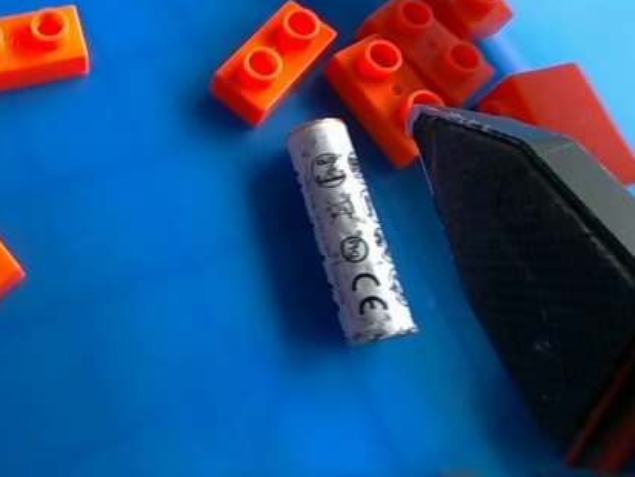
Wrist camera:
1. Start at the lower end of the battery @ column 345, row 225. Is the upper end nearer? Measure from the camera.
No
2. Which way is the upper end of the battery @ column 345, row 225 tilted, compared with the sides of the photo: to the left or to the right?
Left
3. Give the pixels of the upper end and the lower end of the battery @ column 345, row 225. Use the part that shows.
column 312, row 121 and column 381, row 339
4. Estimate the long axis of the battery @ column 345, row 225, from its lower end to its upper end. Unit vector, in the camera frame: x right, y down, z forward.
x=-0.25, y=-0.94, z=0.22
